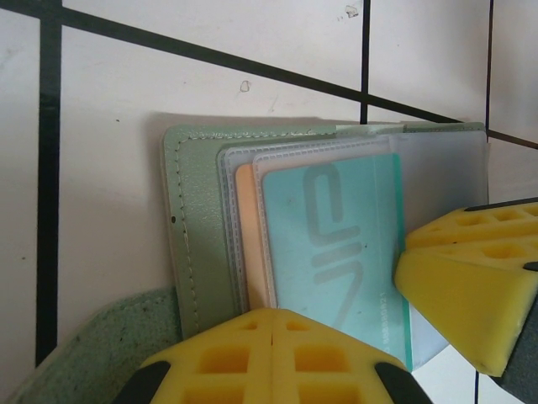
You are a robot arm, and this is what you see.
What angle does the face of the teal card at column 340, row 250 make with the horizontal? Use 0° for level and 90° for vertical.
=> 2°
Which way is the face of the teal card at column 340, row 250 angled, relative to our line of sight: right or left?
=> right
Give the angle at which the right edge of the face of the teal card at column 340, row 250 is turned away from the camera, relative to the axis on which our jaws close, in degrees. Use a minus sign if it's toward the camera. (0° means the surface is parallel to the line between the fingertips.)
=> 32
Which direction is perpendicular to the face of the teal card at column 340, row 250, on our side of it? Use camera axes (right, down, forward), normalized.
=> x=0.53, y=0.03, z=-0.85
